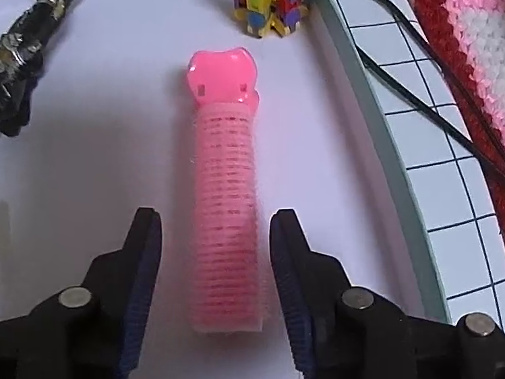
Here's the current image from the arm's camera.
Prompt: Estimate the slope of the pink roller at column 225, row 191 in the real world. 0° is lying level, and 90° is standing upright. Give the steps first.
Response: Ends: upper column 222, row 47; lower column 226, row 333
Axis, lower to upper (right, down, forward): [-0.04, -0.93, 0.37]
Up: [-0.05, -0.41, -0.91]
Result: 3°

